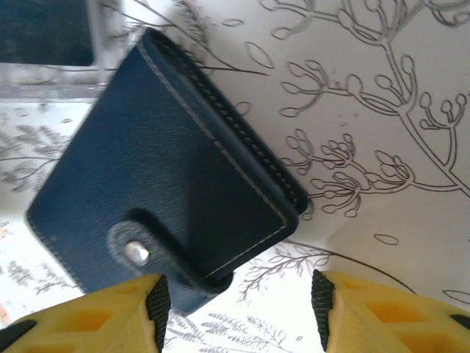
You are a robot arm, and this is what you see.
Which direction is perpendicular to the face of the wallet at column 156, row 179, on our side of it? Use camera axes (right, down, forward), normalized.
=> [-0.36, 0.28, -0.89]
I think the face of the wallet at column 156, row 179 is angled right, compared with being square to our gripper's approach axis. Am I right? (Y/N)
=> N
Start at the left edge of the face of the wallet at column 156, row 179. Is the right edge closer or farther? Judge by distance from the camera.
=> Closer.
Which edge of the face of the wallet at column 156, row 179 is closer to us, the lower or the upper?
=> The upper edge.
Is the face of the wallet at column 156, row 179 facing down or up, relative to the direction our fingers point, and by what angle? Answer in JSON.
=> {"direction": "up", "degrees": 8}
